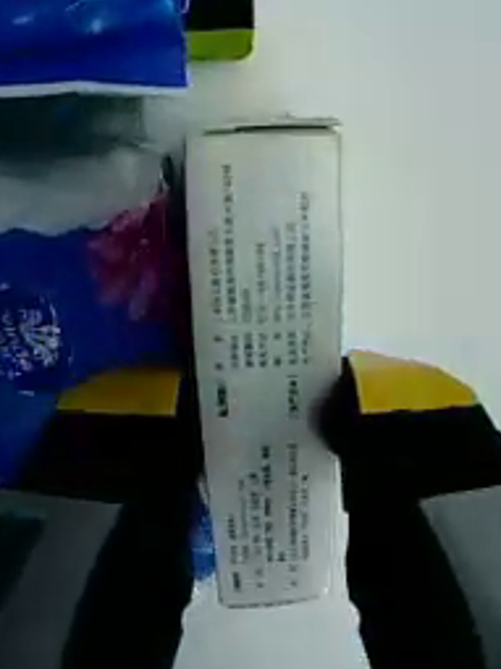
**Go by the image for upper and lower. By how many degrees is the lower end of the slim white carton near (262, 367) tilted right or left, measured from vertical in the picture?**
3° right

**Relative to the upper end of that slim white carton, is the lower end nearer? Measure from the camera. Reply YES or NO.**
NO

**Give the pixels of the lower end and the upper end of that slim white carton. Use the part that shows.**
(274, 607) and (252, 122)

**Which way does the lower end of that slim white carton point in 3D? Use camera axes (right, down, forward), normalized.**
[0.04, 0.97, 0.23]

